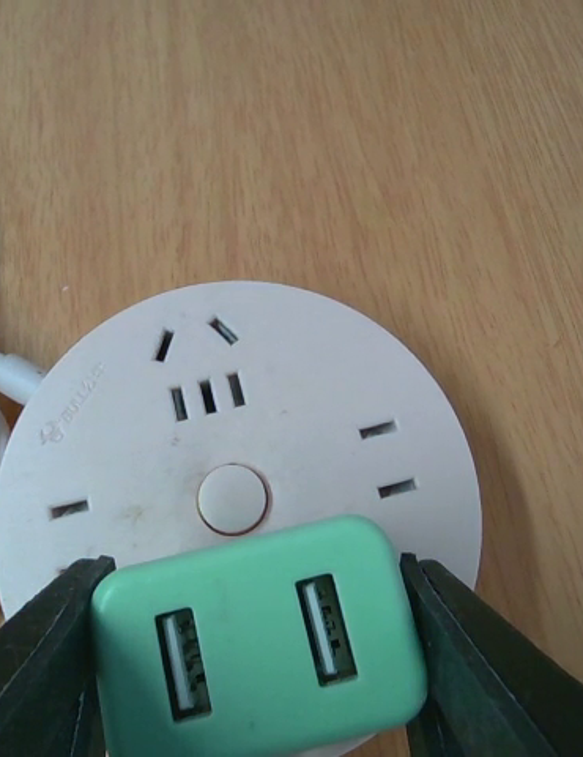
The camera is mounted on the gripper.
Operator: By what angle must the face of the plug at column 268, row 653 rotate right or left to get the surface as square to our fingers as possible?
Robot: 0°
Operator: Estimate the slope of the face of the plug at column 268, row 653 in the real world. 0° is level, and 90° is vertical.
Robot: 6°
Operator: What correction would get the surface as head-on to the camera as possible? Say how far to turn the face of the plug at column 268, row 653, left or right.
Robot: Turn it left by 1°
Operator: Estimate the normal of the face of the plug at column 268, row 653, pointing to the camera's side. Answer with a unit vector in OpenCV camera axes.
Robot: x=0.05, y=-0.30, z=-0.95
